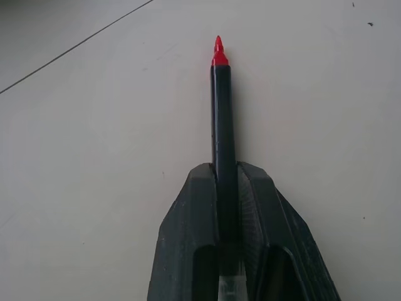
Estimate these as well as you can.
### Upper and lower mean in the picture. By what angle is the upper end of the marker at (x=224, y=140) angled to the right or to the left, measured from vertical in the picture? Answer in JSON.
{"direction": "left", "degrees": 4}

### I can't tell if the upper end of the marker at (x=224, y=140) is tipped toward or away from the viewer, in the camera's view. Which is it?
away

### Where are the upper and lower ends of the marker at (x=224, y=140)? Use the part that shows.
(x=217, y=36) and (x=230, y=242)

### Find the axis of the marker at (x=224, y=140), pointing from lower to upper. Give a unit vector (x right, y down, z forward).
(-0.02, -0.92, 0.39)

